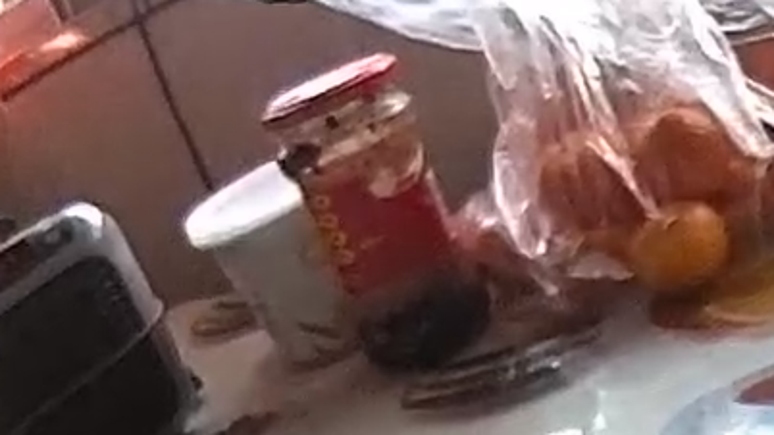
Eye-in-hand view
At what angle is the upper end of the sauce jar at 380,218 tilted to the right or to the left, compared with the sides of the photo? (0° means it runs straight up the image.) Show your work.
Ends: upper 326,71; lower 437,364
Result: Left by 21°.
